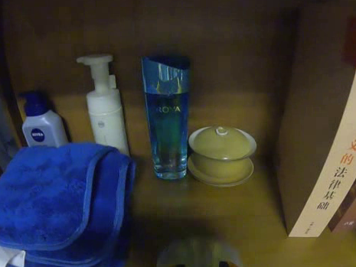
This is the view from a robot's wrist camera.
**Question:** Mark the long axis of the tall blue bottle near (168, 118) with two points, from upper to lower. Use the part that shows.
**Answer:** (166, 56) and (171, 180)

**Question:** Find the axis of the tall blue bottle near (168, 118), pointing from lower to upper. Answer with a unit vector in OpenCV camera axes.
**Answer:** x=-0.01, y=-0.83, z=-0.55

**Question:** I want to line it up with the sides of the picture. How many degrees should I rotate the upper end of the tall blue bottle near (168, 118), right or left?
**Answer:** turn it right by 2 degrees

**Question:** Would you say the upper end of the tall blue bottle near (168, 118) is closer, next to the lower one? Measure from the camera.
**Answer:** yes

